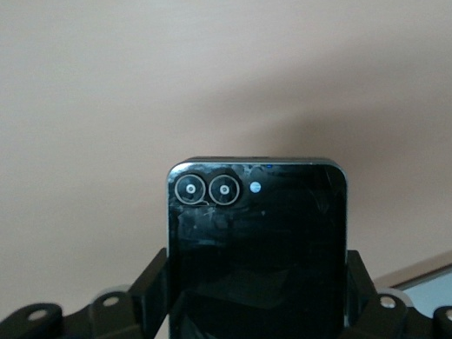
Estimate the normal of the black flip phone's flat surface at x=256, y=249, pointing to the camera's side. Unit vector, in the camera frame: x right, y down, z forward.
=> (-0.19, 0.11, -0.98)
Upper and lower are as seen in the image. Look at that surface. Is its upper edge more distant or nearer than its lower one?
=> nearer
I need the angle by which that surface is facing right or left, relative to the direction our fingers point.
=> 2° left
